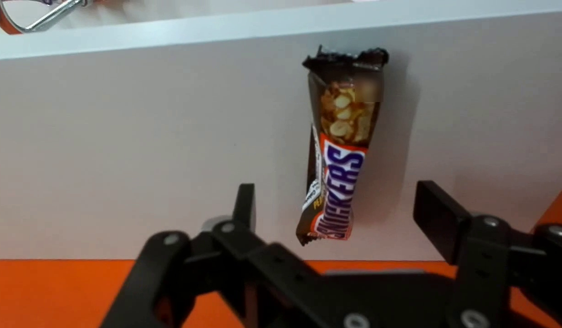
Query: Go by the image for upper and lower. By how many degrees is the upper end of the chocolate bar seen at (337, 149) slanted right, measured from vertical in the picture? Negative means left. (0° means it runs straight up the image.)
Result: 10
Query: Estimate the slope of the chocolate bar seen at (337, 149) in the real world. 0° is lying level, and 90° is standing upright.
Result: 5 degrees
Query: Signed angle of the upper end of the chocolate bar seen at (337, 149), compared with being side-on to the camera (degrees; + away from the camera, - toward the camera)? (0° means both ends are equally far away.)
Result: -43
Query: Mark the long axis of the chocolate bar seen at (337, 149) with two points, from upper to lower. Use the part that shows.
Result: (355, 46) and (319, 248)
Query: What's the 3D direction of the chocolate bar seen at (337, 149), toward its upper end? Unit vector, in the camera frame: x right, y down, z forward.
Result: x=0.02, y=-0.75, z=-0.67
